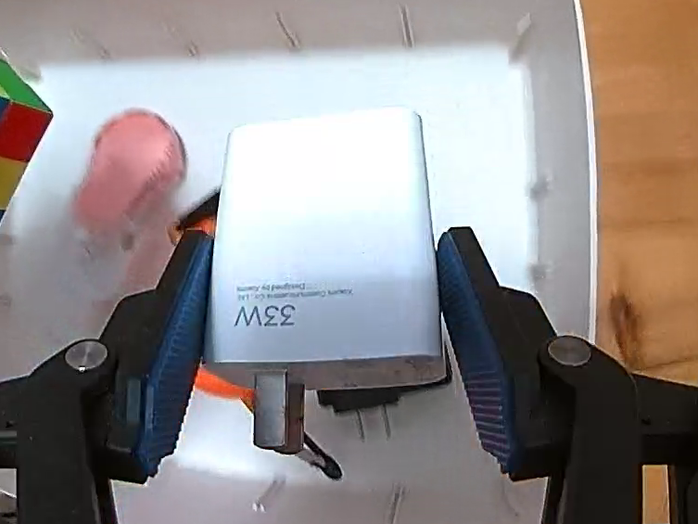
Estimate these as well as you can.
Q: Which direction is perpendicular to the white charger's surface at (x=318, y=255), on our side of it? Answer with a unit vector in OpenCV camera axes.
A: [-0.12, -0.31, -0.94]
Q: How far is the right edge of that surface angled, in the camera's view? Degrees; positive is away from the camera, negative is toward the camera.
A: -10
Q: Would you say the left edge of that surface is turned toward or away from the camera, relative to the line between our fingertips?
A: Away.
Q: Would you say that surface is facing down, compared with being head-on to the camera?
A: Nope.
